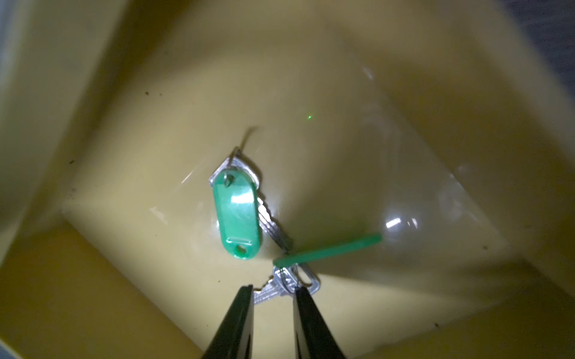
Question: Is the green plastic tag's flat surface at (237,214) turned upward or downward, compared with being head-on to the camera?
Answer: downward

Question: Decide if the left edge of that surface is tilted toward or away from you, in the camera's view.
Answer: away from me

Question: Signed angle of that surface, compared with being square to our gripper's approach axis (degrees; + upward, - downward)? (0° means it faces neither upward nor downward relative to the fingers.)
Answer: 6

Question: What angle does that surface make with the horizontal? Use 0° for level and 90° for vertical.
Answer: 3 degrees

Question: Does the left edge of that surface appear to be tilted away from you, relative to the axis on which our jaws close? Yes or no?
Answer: yes

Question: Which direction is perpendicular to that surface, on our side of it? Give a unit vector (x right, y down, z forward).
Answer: (-0.17, 0.33, -0.93)

